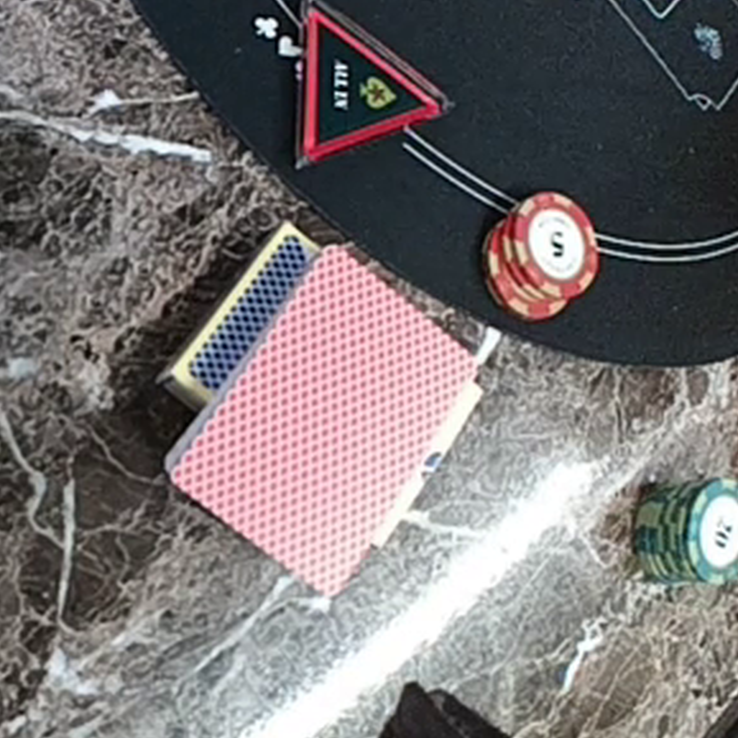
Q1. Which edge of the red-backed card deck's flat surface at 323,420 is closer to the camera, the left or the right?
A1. left

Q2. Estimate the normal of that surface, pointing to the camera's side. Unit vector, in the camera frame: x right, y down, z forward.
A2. [0.41, -0.11, -0.91]

